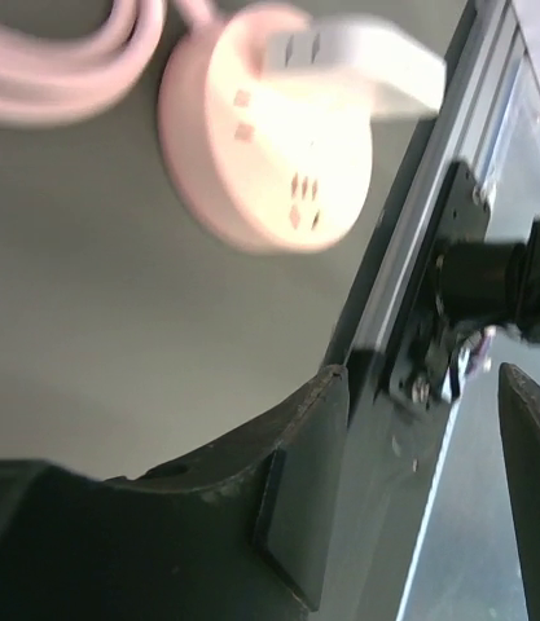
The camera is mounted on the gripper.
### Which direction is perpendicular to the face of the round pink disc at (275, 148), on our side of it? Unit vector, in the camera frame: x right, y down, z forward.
[0.67, 0.04, -0.74]

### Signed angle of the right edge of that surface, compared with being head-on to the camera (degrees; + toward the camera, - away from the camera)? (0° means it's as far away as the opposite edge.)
-44

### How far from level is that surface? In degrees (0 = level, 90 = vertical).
1 deg

